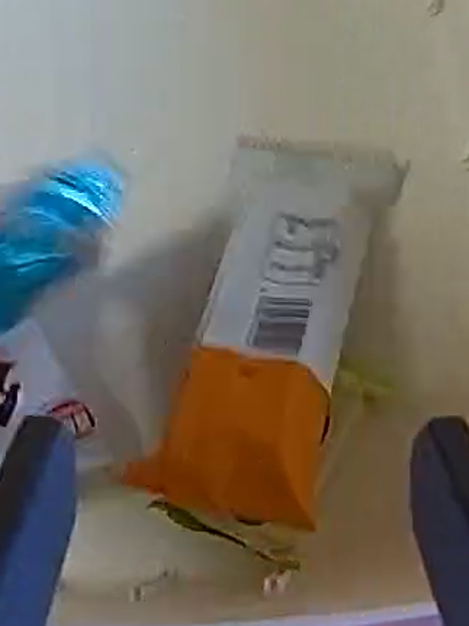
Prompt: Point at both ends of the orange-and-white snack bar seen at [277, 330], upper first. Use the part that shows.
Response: [323, 135] and [229, 523]

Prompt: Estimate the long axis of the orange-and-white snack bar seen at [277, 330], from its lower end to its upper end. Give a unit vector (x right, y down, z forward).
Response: (0.24, -0.92, 0.30)

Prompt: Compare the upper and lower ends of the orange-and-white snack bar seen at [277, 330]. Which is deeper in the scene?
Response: upper

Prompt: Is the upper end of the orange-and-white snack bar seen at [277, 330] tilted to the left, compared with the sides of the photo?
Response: no

